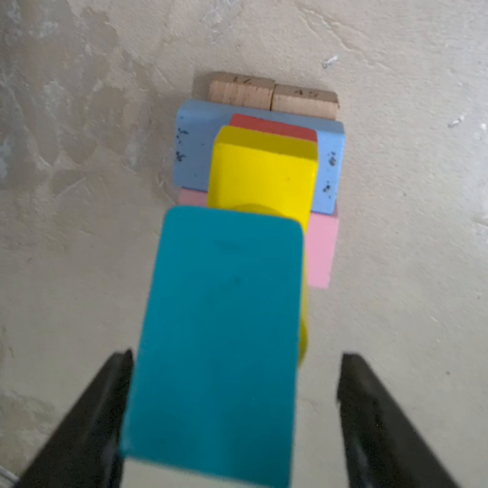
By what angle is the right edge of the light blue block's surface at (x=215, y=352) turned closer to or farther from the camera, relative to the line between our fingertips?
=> Closer by 1 deg.
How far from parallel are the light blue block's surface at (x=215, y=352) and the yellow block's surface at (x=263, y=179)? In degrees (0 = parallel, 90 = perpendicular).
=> 43 deg.
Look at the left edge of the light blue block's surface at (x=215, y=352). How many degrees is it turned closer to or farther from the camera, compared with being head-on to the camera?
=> Farther by 3 deg.
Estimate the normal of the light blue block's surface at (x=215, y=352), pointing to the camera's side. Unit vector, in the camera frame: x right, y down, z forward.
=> (0.00, -0.19, -0.98)
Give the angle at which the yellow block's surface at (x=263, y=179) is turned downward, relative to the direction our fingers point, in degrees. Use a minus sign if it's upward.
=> -12
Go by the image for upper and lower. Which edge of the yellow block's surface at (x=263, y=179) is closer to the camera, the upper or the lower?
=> Upper.
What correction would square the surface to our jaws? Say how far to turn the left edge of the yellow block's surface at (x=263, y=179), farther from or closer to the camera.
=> Turn it closer to the camera by 9 deg.
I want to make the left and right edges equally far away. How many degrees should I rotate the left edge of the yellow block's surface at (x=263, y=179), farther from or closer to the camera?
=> Turn it closer to the camera by 6 deg.
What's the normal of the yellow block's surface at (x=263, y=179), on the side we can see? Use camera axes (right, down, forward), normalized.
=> (-0.13, 0.52, -0.84)
